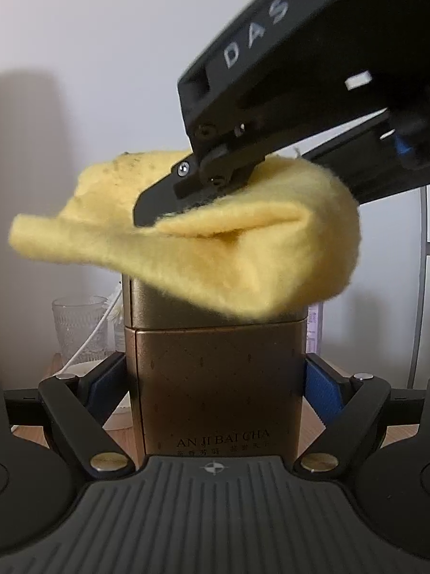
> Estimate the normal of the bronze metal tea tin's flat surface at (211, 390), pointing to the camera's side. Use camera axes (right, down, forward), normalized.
[0.10, 0.10, -0.99]
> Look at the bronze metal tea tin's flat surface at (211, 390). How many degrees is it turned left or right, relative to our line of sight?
5° right
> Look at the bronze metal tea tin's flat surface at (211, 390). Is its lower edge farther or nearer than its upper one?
farther
